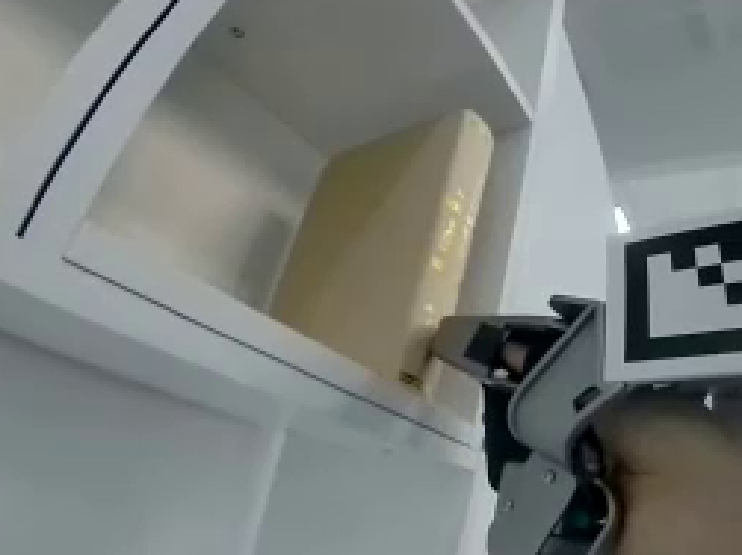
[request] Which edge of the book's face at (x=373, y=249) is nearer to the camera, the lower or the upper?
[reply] Lower.
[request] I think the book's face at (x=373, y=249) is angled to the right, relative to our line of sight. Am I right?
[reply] No.
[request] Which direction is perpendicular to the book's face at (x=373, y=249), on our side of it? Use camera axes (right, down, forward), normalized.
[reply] (-0.66, -0.47, -0.59)
